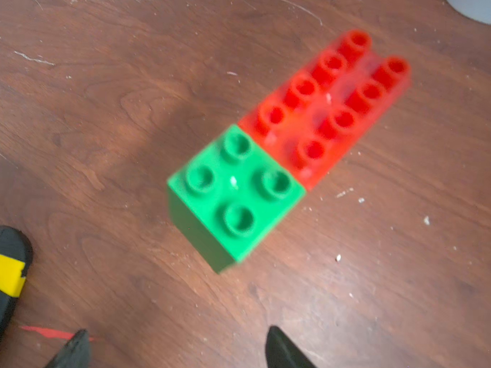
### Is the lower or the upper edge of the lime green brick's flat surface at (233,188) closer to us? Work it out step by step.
Normal (right, down, forward): [0.22, -0.36, -0.91]
Result: Lower.

